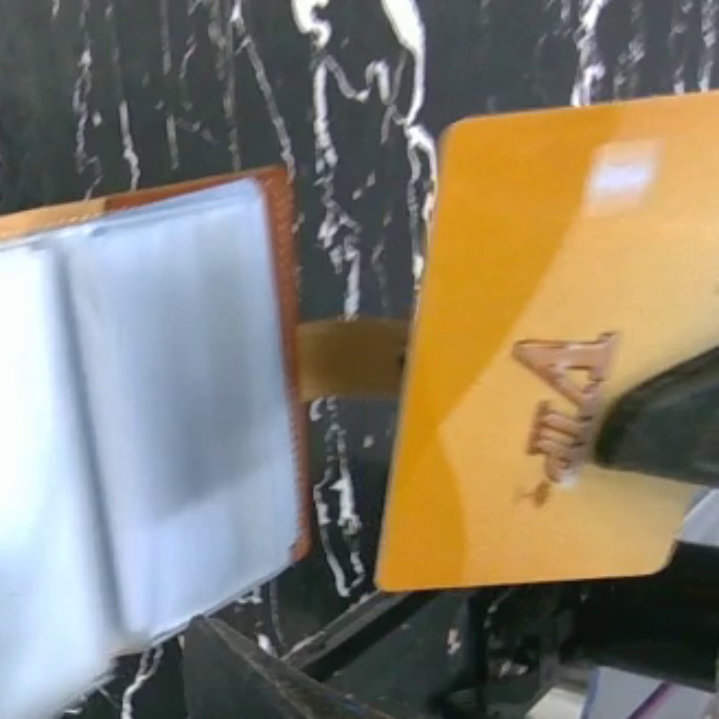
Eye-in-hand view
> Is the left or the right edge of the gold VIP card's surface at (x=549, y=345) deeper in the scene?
right
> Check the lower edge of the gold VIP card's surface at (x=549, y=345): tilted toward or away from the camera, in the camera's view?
away
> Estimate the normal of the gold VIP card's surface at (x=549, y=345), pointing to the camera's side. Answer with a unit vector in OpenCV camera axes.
[0.27, 0.34, -0.90]
